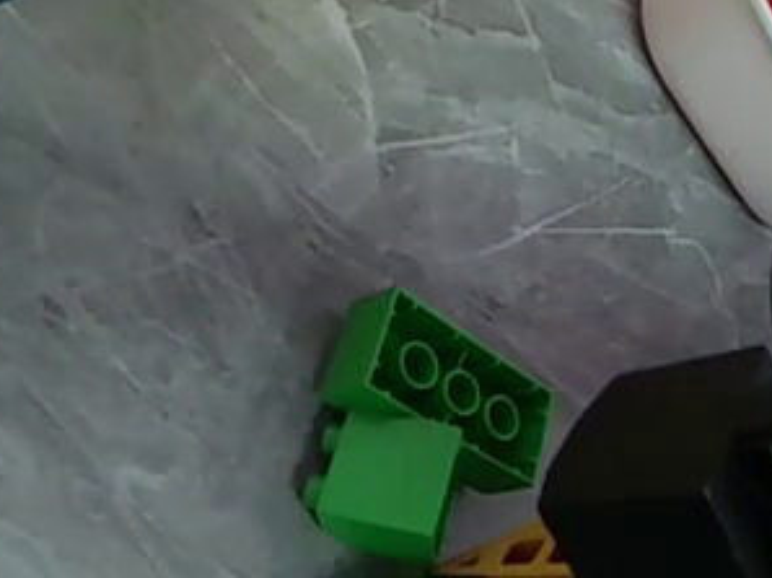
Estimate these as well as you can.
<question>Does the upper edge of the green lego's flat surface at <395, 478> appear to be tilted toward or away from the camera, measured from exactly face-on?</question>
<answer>Away</answer>
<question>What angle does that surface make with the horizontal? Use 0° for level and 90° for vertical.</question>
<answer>36°</answer>
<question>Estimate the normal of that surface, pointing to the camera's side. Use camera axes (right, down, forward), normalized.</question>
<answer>[0.12, -0.45, -0.89]</answer>
